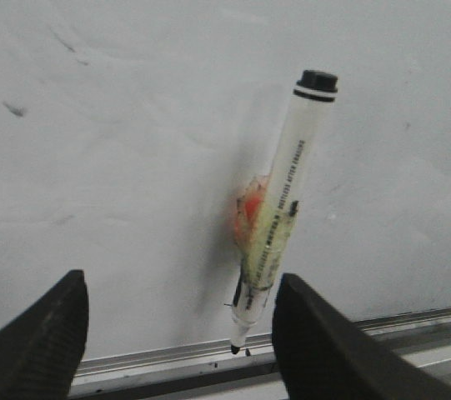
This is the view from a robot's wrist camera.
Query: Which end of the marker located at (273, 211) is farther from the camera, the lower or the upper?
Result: Lower.
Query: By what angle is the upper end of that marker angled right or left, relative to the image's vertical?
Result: Right by 16°.
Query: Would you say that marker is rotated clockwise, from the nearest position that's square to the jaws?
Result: Yep.
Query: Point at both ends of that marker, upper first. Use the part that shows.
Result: (314, 70) and (232, 353)
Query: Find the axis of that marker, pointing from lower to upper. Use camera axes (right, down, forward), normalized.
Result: x=0.22, y=-0.90, z=-0.36
